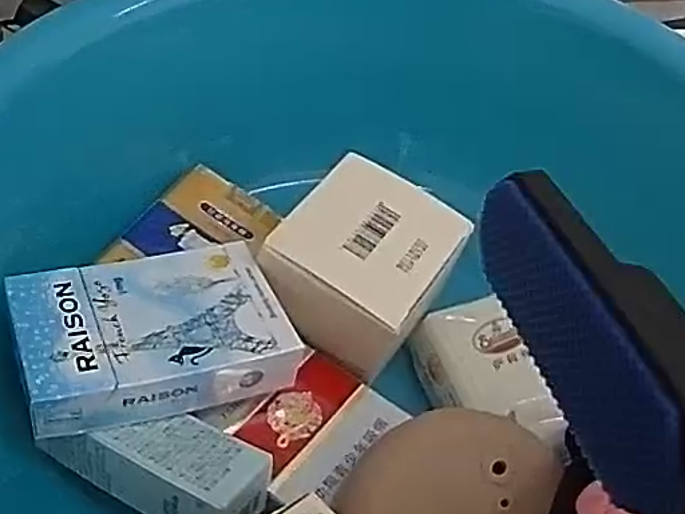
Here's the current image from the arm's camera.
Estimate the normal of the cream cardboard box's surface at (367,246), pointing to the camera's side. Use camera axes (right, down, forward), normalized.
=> (0.20, -0.55, -0.81)
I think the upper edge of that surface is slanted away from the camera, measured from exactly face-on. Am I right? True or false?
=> true
